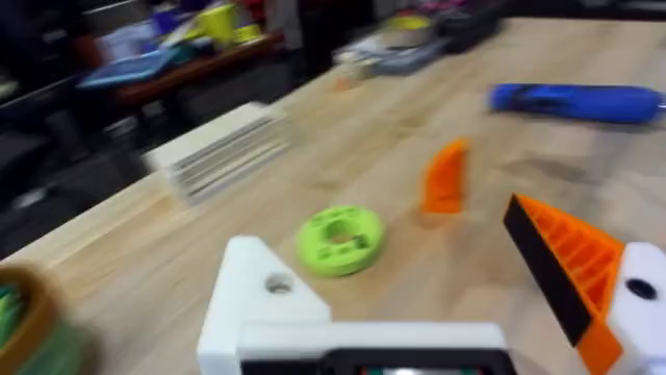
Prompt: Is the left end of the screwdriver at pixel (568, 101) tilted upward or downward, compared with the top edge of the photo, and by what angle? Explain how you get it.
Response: Ends: left (489, 96); right (663, 108)
Result: 4° up

